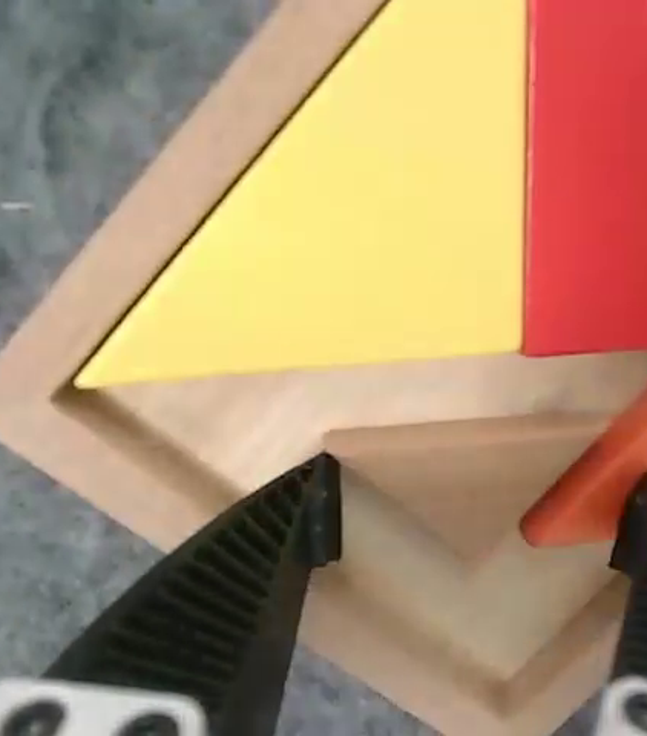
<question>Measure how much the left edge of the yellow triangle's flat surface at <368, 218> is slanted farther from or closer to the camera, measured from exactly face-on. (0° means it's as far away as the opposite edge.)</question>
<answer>closer by 6°</answer>
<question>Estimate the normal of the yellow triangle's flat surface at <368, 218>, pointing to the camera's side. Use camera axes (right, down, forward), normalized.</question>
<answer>x=0.04, y=0.25, z=-0.97</answer>
